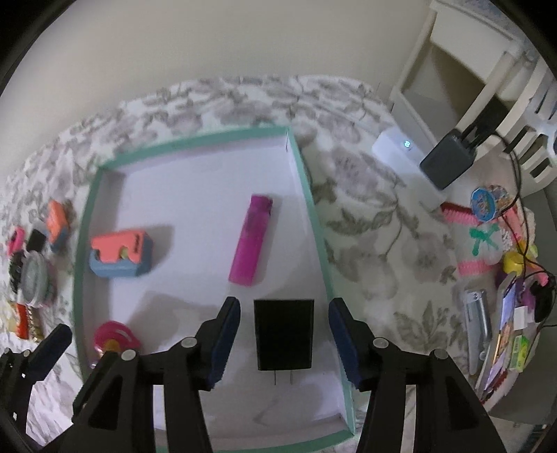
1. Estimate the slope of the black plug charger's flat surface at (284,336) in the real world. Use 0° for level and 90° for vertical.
5 deg.
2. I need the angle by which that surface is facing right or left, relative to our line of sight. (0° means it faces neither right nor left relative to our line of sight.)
7 deg right.
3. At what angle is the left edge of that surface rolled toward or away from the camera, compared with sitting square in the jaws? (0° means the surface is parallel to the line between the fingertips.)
7 deg toward.
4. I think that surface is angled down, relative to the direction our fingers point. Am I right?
No.
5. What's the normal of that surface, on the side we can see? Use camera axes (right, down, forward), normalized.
(0.10, -0.34, -0.93)
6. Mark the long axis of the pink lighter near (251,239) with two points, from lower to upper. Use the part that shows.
(240,285) and (263,194)
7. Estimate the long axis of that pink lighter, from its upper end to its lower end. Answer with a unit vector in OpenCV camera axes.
(-0.19, 0.89, -0.41)
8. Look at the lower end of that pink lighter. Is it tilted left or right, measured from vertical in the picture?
Left.
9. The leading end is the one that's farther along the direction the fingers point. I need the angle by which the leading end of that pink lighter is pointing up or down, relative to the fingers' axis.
55 deg up.
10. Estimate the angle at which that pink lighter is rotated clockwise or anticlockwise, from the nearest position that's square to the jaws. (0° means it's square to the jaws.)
13 deg clockwise.
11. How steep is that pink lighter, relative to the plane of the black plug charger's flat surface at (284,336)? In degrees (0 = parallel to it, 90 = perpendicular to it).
3 deg.
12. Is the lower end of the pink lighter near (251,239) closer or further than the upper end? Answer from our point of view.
Closer.
